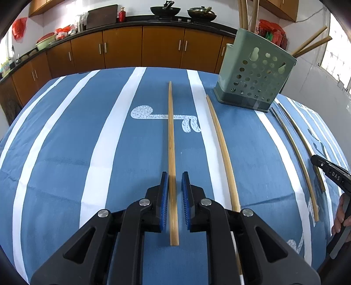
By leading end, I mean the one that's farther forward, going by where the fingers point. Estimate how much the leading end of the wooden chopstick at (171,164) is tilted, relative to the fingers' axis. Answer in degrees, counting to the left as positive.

2

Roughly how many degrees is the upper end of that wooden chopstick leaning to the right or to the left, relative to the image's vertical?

Left by 1°

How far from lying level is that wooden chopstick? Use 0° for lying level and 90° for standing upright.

0°

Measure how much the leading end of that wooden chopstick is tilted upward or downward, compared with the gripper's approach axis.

Up by 36°

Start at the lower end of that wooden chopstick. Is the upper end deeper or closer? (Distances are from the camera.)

Deeper

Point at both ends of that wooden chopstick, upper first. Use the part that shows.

(170,81) and (174,245)

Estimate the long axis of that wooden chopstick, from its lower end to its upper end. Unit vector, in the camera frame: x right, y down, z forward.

(-0.04, -0.78, 0.63)

